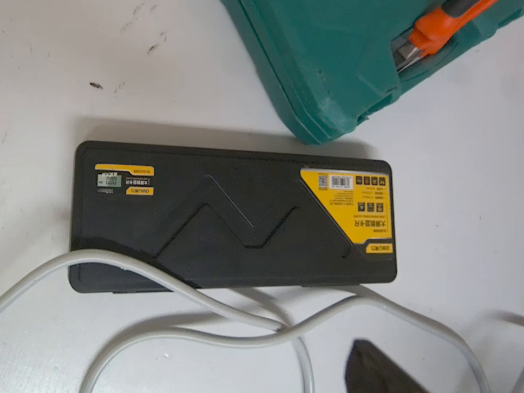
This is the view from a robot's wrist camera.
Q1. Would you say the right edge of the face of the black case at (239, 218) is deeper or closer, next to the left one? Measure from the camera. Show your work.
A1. Normal (right, down, forward): x=0.49, y=-0.01, z=-0.87
Result: deeper

